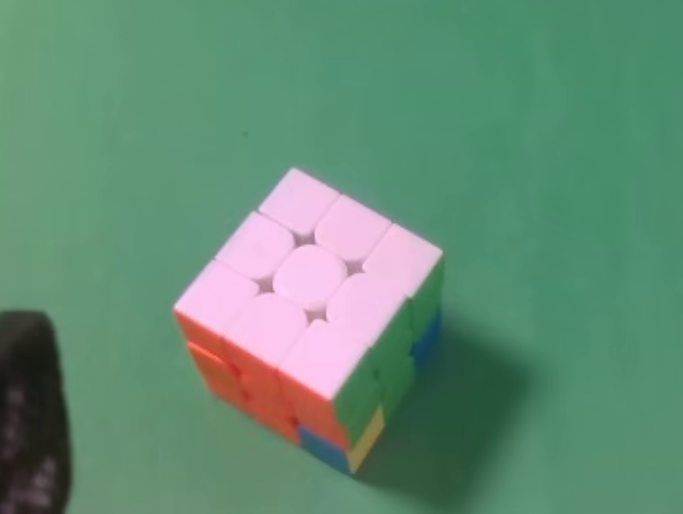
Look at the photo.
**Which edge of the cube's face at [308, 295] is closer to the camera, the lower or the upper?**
lower

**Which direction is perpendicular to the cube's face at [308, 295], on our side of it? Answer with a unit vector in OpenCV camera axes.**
(-0.09, -0.52, -0.85)

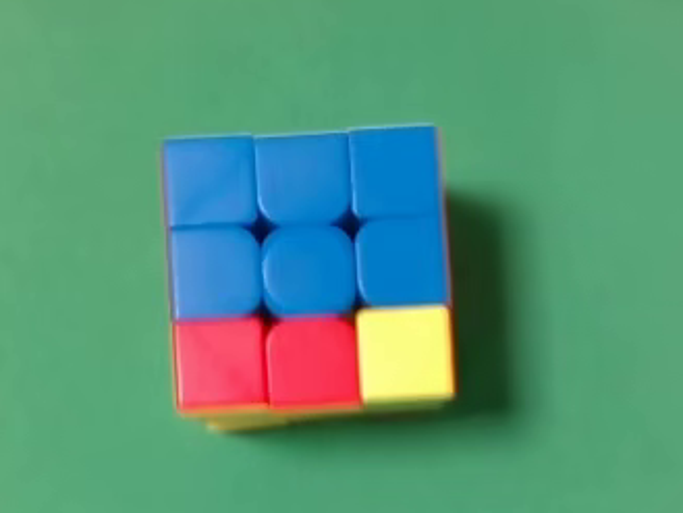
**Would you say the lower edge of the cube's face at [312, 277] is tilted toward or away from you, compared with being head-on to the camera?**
toward

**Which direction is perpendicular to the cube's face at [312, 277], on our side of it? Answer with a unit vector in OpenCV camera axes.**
(-0.03, -0.18, -0.98)

